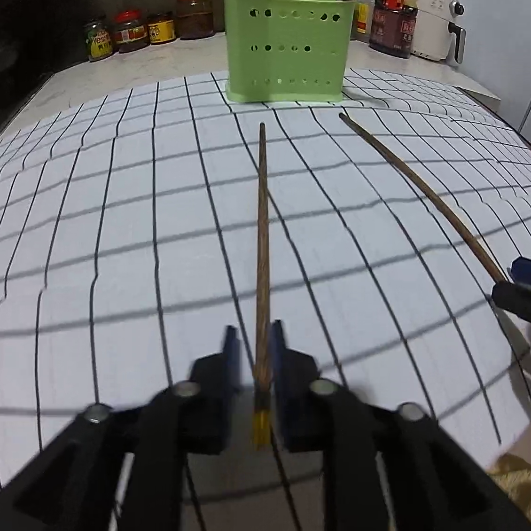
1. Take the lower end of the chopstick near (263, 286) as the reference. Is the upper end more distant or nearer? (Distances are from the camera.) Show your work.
Ends: upper (262, 122); lower (261, 449)
Axis, lower to upper (right, down, forward): x=0.00, y=-0.82, z=0.57
Result: more distant
